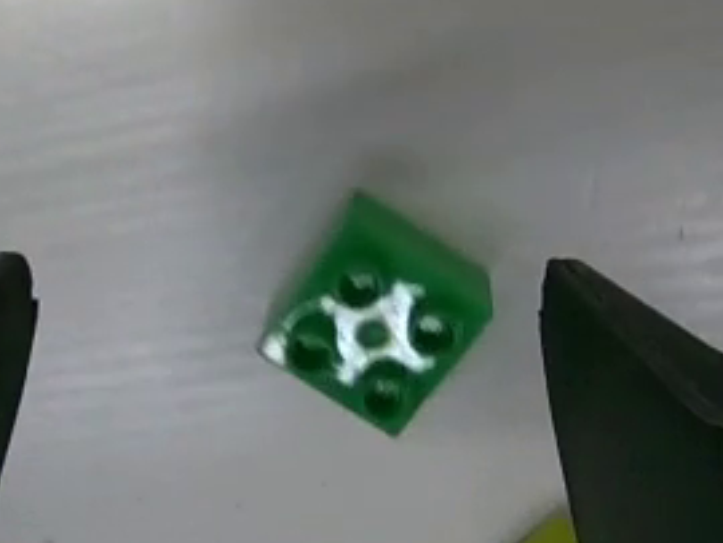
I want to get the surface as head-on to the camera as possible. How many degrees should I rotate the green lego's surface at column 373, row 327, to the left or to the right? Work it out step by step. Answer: Normal (right, down, forward): [-0.02, 0.42, -0.91]
Result: turn it right by 1°
